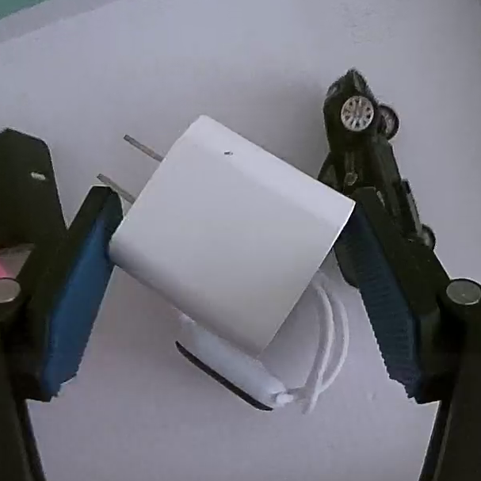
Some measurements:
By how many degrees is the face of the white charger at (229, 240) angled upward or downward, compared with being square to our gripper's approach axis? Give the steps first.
Normal (right, down, forward): (-0.08, -0.02, -1.00)
Fingers: (-0.03, -0.57, 0.82)
Result: Up by 36 degrees
